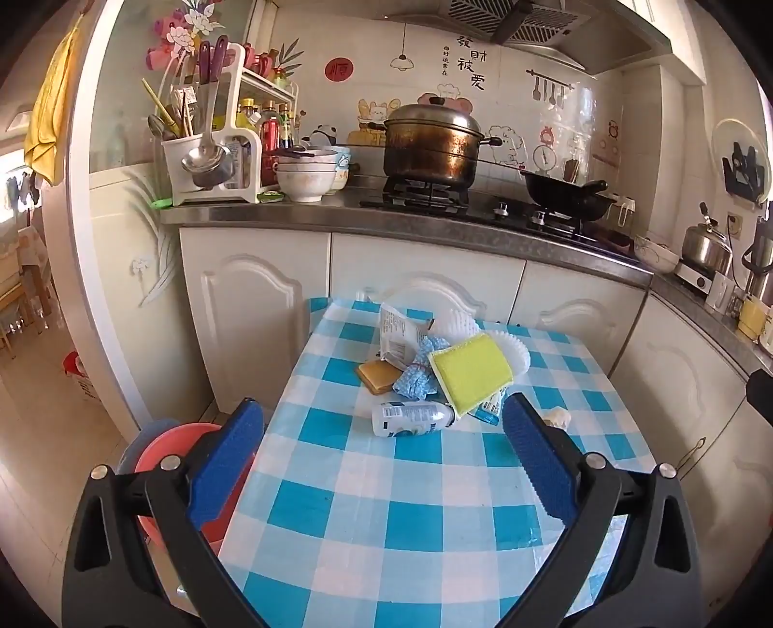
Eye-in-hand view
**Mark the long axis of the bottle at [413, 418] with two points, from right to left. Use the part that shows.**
[454, 413] and [372, 421]

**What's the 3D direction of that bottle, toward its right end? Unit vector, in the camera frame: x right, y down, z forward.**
[0.97, 0.01, 0.25]

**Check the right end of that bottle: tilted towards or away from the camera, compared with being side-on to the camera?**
Away

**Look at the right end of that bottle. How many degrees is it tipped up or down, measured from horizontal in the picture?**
Up by 6 deg

